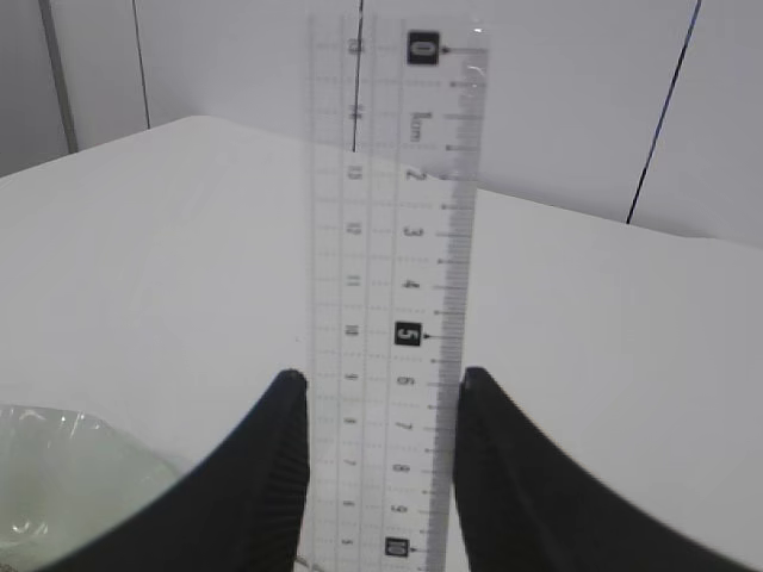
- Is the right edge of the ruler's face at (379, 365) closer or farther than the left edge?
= closer
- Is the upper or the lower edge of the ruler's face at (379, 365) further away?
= lower
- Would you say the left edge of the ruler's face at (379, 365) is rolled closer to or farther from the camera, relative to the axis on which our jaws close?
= farther
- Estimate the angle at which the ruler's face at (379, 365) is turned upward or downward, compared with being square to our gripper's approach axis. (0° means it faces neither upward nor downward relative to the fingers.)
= 8 degrees up
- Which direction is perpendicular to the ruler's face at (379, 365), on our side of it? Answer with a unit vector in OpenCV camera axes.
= [-0.14, 0.32, -0.94]
